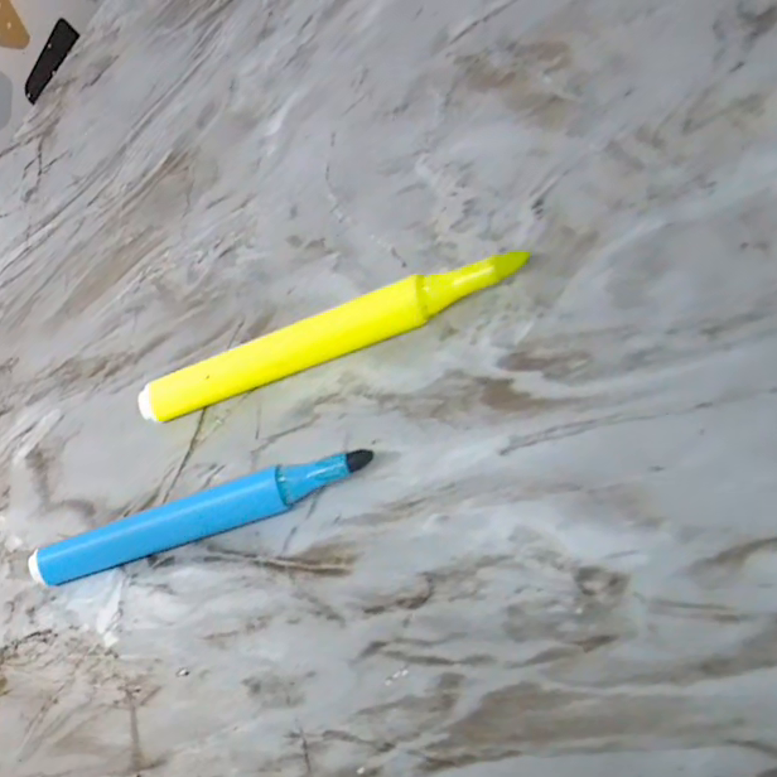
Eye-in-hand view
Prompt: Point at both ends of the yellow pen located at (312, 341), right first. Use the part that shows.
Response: (528, 255) and (140, 409)

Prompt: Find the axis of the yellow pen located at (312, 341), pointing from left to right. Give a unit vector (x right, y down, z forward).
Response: [0.94, -0.24, -0.23]

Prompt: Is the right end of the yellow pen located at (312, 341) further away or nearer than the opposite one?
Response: nearer

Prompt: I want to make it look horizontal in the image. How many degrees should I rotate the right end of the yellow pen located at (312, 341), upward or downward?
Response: turn it 22° down

